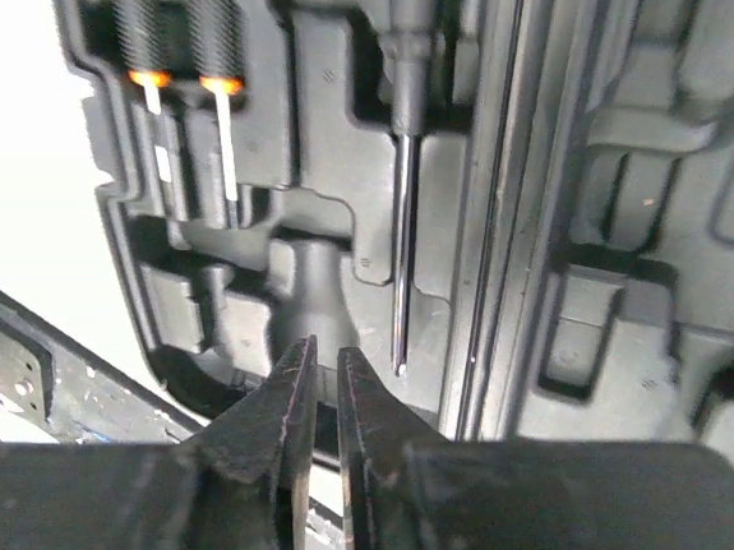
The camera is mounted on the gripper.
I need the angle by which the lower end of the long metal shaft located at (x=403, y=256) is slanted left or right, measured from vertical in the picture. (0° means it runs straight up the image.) 2° left
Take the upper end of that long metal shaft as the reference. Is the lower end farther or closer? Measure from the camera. farther
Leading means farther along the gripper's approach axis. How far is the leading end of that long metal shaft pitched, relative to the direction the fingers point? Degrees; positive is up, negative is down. 70
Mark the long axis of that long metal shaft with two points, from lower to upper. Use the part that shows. (x=398, y=375) and (x=407, y=134)
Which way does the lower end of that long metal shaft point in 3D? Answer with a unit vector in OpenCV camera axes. [0.00, 0.87, 0.49]
